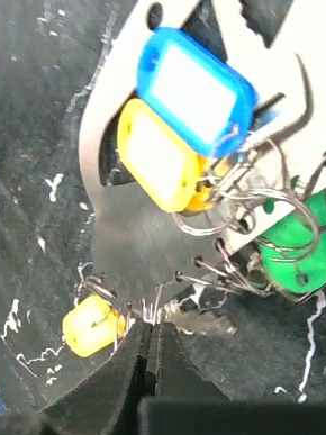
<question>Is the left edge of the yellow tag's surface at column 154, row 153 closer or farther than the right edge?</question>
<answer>Farther</answer>
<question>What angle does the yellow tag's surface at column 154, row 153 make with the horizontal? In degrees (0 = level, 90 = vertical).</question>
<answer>8 degrees</answer>
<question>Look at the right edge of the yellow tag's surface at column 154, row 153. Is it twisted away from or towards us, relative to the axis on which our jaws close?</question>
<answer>Towards us</answer>
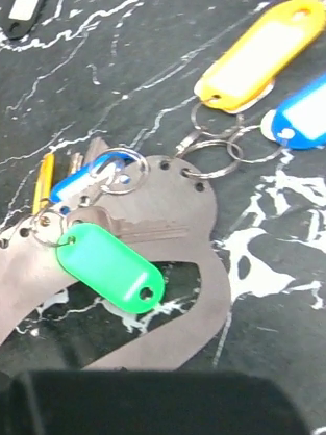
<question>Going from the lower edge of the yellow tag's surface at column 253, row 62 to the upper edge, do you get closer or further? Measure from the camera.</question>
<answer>Further</answer>
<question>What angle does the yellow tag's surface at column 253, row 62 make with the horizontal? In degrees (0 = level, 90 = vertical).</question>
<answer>1 degree</answer>
